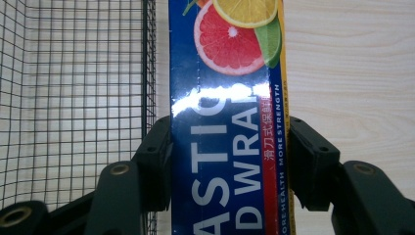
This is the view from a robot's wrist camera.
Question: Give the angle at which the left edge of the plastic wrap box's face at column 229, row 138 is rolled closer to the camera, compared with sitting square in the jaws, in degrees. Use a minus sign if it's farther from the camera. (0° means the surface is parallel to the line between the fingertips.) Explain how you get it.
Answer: Normal (right, down, forward): (0.00, -0.12, -0.99)
Line between the fingertips: (1.00, 0.00, 0.00)
Result: 0

